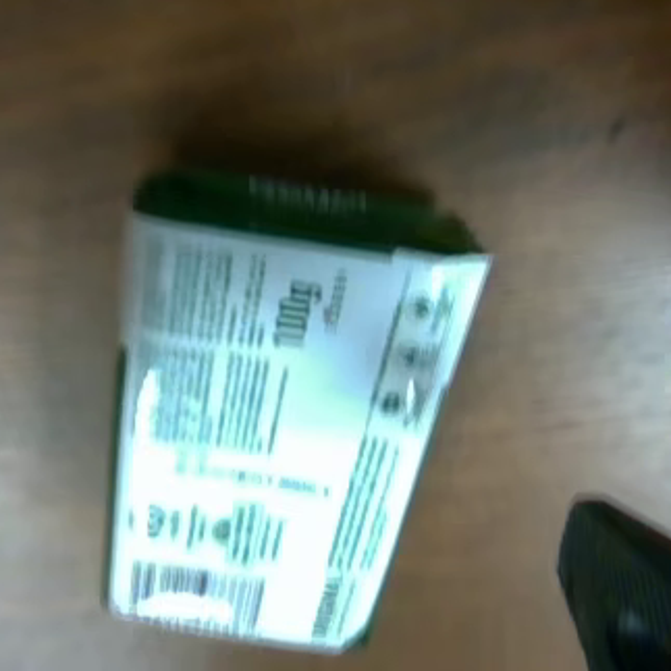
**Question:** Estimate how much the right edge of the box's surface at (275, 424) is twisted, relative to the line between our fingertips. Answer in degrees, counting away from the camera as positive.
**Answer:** -2

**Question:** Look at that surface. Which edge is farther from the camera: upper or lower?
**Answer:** the lower edge

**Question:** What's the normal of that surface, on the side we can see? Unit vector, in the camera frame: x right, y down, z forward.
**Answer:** x=0.05, y=0.48, z=-0.88

